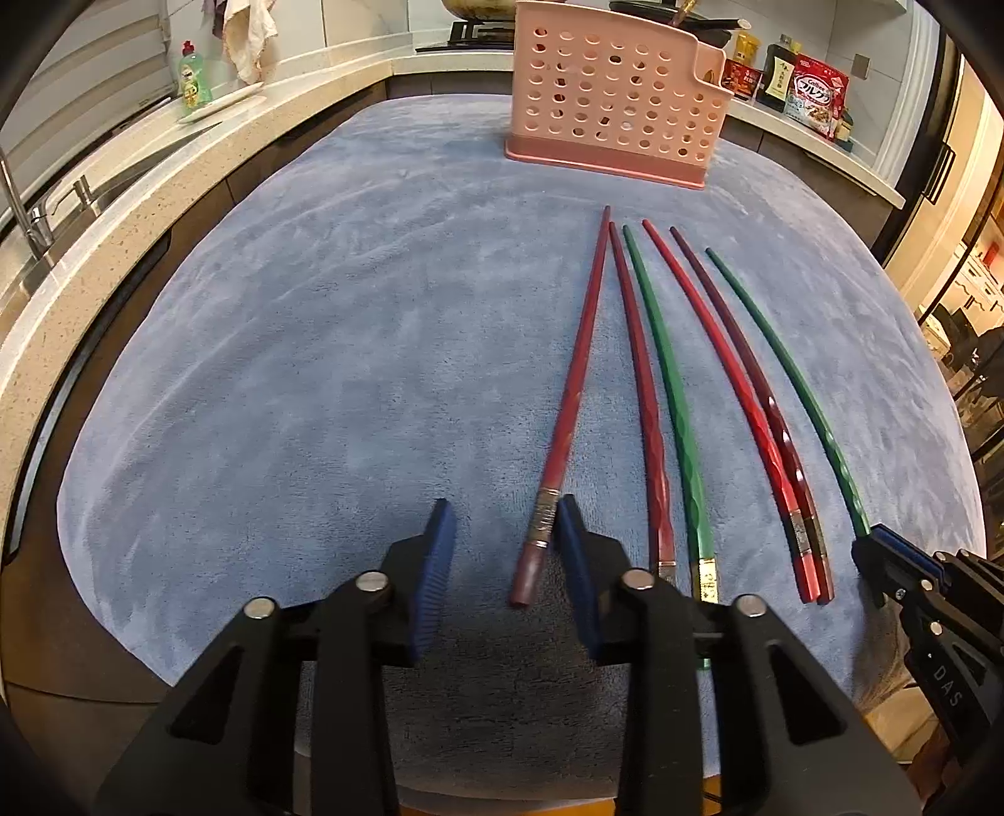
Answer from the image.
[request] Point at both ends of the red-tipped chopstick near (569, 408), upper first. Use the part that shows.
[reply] (607, 206) and (518, 607)
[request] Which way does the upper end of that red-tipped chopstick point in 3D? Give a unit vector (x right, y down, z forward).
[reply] (0.27, -0.81, 0.51)
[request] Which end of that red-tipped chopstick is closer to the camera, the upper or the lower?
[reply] Lower
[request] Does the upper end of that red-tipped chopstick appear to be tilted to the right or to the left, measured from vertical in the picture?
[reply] Right
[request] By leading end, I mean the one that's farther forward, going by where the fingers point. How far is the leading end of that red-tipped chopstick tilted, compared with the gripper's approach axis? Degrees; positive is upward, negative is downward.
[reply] 43
